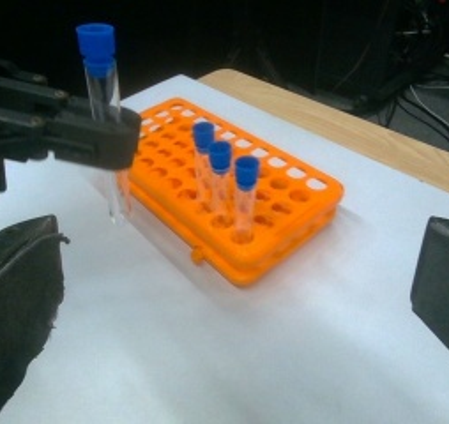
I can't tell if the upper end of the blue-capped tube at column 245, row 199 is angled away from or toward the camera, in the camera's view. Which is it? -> Toward.
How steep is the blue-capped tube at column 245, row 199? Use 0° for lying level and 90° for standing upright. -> 86 degrees.
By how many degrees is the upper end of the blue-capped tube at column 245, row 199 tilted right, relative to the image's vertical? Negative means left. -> 3
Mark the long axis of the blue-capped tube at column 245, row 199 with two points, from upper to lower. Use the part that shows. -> column 247, row 156 and column 242, row 243
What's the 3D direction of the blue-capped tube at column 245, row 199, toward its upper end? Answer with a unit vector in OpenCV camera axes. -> x=0.00, y=-0.69, z=-0.73
